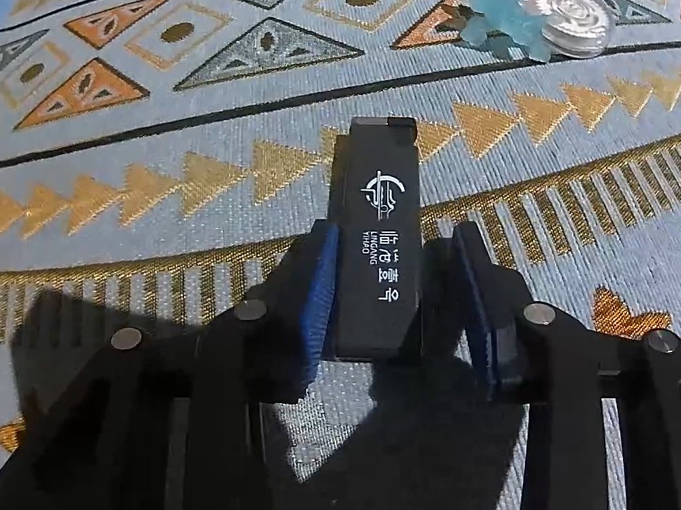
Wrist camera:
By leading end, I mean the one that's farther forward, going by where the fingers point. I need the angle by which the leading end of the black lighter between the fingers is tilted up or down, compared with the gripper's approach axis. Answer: up by 37°
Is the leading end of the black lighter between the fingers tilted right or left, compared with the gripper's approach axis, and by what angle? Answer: left by 1°
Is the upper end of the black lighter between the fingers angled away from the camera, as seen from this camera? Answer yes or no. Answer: yes
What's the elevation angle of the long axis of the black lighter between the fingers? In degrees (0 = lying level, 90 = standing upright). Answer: 1°
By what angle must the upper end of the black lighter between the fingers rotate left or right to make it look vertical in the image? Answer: 0°
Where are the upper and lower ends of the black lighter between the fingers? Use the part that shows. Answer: (378, 116) and (380, 361)
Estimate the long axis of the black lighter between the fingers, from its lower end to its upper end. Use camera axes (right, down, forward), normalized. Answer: x=0.04, y=-0.94, z=0.34
